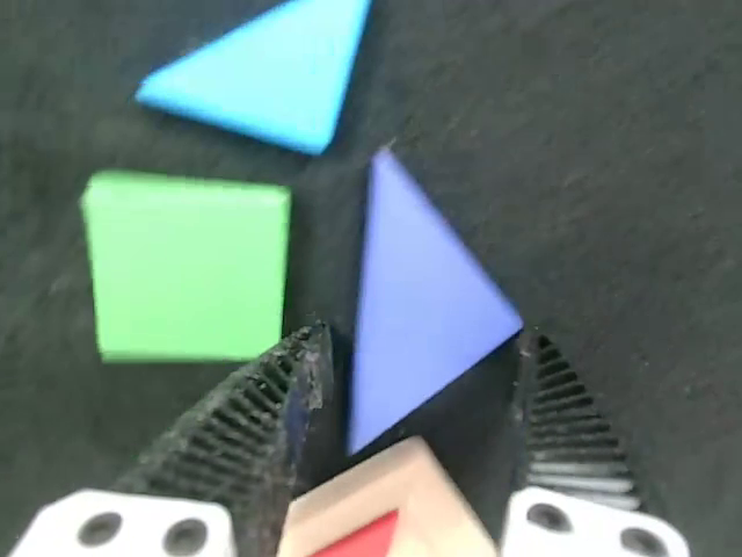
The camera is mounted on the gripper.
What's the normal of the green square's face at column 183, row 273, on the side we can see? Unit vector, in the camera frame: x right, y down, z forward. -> x=0.13, y=0.33, z=-0.93
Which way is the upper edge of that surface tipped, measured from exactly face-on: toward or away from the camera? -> Toward the camera.
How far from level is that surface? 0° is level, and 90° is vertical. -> 3 degrees.
